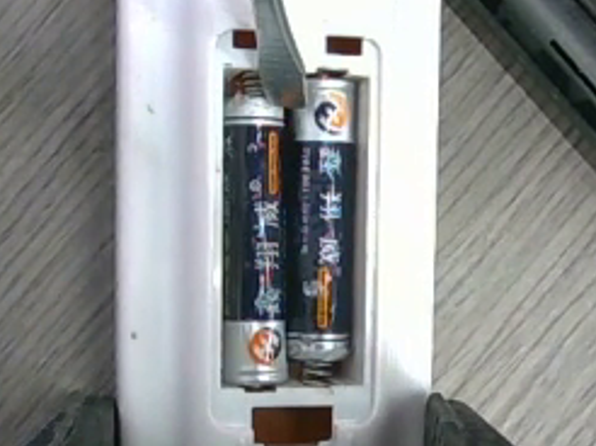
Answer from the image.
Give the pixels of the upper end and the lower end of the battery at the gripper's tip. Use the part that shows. [252, 73] and [256, 386]
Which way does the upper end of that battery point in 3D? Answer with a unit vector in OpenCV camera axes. [-0.01, -1.00, -0.03]
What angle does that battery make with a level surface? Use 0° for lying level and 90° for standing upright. 2°
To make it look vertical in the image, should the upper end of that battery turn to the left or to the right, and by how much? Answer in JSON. {"turn": "right", "degrees": 1}
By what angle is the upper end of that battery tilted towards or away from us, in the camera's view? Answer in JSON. {"direction": "towards", "degrees": 2}
